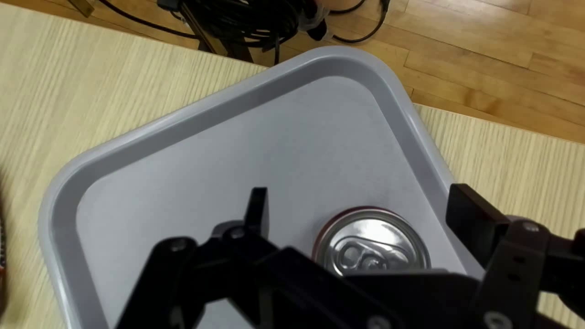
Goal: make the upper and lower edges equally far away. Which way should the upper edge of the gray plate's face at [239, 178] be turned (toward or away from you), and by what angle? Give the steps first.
Normal (right, down, forward): (-0.03, -0.17, -0.99)
Result: Turn it toward me by 8°.
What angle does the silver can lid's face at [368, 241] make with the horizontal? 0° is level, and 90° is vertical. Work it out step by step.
Normal (right, down, forward): (-0.10, -0.23, -0.97)
Up: (-0.02, -0.16, -0.99)
Result: 6°.
